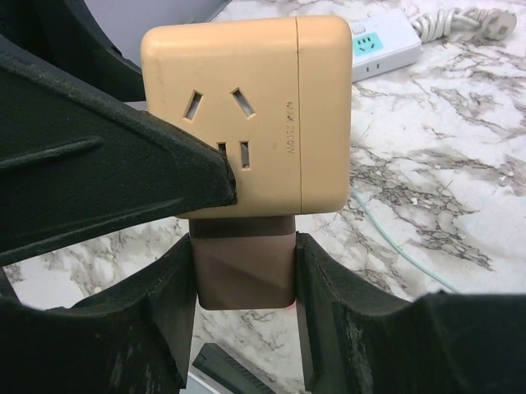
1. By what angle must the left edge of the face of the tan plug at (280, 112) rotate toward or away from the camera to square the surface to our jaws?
0 degrees
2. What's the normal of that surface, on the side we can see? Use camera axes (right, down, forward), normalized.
x=-0.02, y=0.27, z=-0.96
